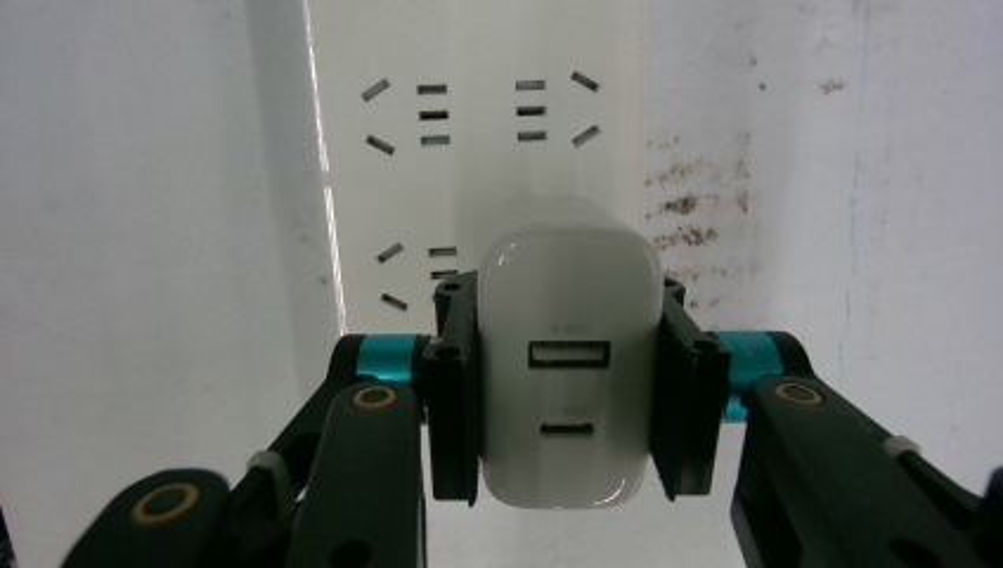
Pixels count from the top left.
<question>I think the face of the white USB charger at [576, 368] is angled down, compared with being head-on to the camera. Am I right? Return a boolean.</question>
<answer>true</answer>
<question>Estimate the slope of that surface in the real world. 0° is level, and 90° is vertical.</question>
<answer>3 deg</answer>
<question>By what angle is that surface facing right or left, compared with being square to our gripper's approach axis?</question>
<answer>right by 1 deg</answer>
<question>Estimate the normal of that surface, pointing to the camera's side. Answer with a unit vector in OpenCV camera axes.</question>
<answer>x=0.03, y=0.24, z=-0.97</answer>
